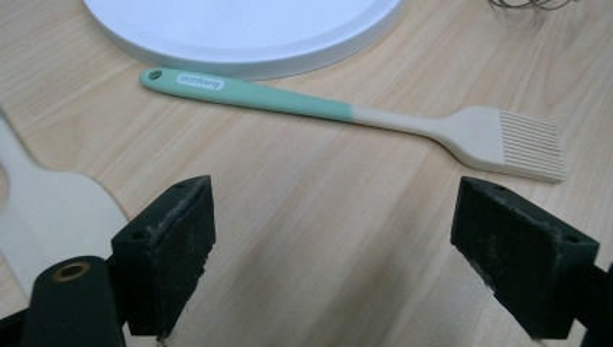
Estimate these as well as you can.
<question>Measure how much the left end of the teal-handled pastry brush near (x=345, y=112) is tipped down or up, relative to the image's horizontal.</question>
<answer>Up by 10 deg</answer>
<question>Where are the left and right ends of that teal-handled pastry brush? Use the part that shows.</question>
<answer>(x=139, y=76) and (x=574, y=154)</answer>
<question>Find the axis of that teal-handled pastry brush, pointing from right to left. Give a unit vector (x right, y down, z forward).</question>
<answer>[-0.98, -0.20, 0.09]</answer>
